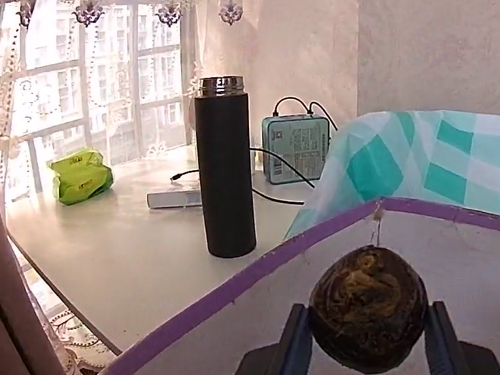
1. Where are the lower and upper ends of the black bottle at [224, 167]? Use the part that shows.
[235, 257] and [219, 76]
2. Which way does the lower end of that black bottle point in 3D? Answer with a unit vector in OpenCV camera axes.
(0.09, 0.95, 0.30)
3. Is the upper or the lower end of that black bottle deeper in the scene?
the lower end
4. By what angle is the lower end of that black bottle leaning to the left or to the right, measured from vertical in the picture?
to the right by 5 deg
